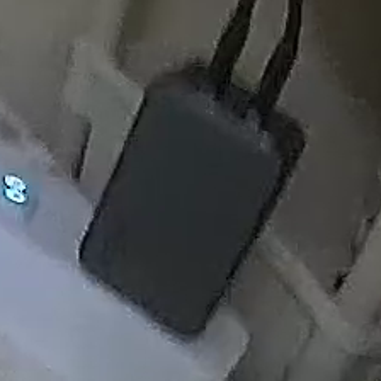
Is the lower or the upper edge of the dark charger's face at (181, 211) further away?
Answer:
The lower edge.
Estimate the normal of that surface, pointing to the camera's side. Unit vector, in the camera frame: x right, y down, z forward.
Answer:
(-0.21, 0.33, -0.92)
